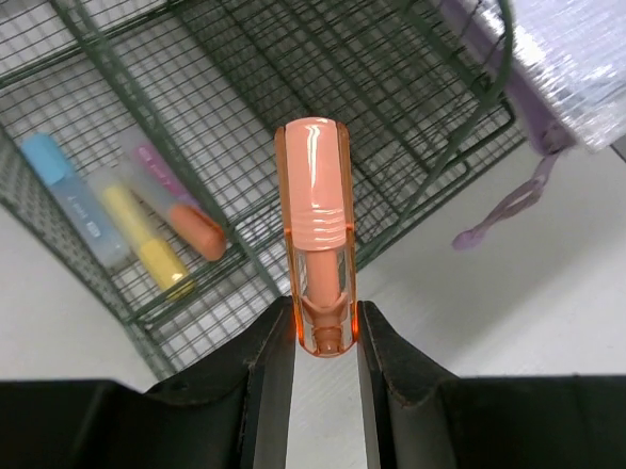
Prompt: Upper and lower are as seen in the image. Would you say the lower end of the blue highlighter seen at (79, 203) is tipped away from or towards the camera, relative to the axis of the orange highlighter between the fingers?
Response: Towards the camera

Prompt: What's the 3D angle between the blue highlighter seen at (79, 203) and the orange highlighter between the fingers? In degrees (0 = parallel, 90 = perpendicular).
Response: 32°

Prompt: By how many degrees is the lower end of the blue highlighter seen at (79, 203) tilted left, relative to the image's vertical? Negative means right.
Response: -36

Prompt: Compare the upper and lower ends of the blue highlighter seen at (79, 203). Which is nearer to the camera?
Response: The lower end

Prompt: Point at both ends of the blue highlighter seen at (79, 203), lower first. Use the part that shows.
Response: (121, 263) and (30, 135)

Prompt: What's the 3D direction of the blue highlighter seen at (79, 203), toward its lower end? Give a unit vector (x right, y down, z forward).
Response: x=0.60, y=0.79, z=-0.15

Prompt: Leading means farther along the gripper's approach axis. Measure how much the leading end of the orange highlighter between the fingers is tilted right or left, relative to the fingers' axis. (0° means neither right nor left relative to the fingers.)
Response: Left by 6°

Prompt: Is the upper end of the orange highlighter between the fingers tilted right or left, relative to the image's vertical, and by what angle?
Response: Left by 5°

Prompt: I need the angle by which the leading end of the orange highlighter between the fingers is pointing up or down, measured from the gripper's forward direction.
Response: Up by 37°

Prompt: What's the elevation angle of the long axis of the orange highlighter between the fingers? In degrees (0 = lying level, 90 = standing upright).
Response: 11°

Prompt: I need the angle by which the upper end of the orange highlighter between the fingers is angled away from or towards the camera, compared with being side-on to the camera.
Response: Away from the camera by 6°

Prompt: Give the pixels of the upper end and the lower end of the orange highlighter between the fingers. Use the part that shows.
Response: (310, 117) and (332, 357)

